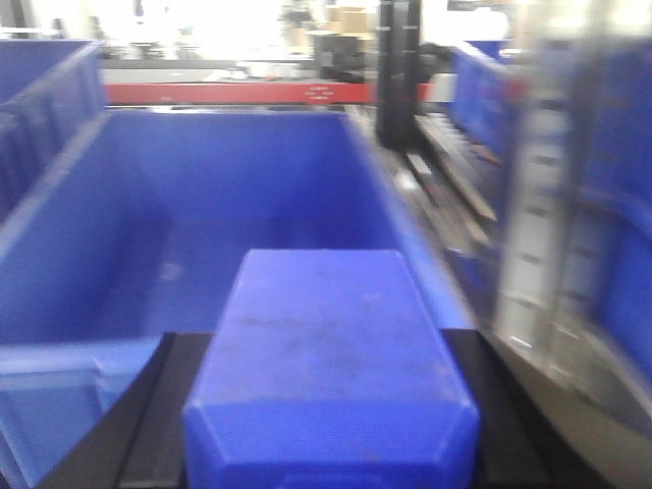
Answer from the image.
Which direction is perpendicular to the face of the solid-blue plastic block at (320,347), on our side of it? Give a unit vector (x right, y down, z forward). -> [0.01, -0.92, -0.38]
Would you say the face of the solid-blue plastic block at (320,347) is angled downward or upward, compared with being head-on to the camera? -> Up.
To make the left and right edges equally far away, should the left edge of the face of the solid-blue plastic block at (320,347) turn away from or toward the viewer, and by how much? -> Turn it away from the viewer by 1 degree.
